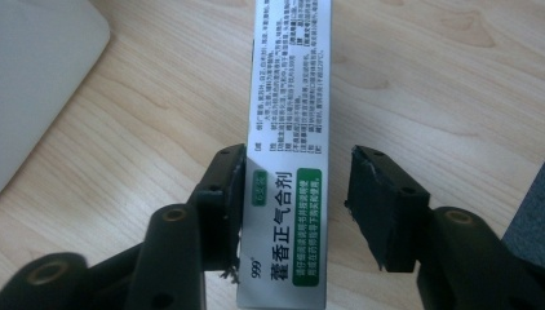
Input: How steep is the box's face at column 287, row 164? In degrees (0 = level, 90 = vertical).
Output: 2 degrees.
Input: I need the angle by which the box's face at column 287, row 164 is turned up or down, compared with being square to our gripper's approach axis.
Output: Up by 26 degrees.
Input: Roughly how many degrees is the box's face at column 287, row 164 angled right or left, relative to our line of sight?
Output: Left by 1 degree.
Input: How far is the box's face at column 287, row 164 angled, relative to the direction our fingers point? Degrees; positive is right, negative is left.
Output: -5
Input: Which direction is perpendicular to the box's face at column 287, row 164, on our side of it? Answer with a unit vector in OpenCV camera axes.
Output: (-0.07, -0.15, -0.99)
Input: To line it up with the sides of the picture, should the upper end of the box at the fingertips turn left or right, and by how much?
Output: Turn it left by 2 degrees.
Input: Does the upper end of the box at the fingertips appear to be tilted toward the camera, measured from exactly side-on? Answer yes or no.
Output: No.
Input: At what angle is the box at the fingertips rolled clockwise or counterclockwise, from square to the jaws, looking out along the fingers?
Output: Clockwise by 2 degrees.
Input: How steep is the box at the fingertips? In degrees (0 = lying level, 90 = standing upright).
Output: 1 degree.
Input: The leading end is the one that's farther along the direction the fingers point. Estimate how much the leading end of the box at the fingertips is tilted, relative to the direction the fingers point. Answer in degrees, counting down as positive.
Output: -64
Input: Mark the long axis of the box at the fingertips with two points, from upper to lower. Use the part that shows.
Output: column 292, row 0 and column 282, row 309
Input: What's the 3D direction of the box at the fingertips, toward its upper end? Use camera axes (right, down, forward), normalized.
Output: (0.04, -0.99, 0.14)
